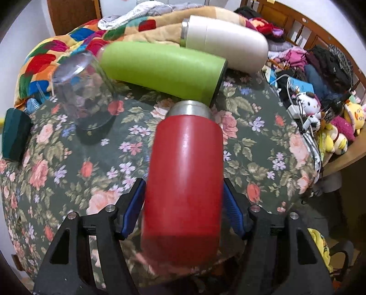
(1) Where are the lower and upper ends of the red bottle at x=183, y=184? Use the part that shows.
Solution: x=173, y=265 and x=193, y=100
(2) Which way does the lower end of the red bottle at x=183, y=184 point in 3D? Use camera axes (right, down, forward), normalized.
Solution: x=-0.12, y=0.95, z=-0.30
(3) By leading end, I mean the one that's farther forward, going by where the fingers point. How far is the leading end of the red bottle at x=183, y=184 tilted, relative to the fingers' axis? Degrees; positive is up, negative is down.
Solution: 56
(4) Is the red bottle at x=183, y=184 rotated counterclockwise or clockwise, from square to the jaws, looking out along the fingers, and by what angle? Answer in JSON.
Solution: {"direction": "clockwise", "degrees": 8}
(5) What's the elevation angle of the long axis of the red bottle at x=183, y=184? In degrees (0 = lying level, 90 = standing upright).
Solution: 4°
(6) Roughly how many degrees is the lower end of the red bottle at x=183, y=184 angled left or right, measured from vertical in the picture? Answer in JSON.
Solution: {"direction": "left", "degrees": 7}
